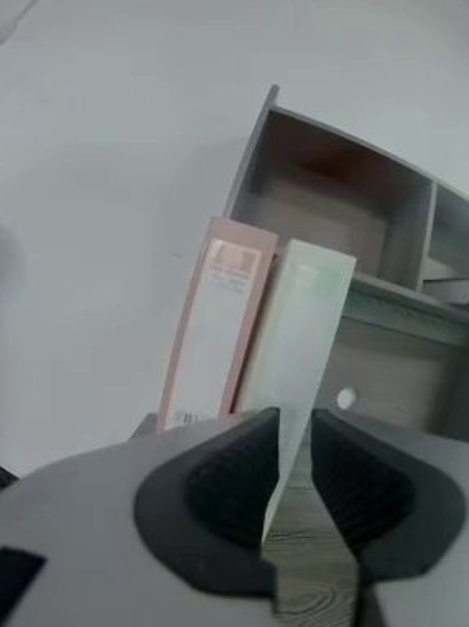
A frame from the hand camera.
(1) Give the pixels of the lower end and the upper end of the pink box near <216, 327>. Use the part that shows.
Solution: <188, 438> and <247, 224>
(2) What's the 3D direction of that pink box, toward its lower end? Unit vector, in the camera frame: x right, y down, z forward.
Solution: [-0.28, 0.96, 0.09]
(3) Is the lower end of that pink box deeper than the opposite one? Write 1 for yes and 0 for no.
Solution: 1
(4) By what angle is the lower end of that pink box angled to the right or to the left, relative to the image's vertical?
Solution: 15° to the left
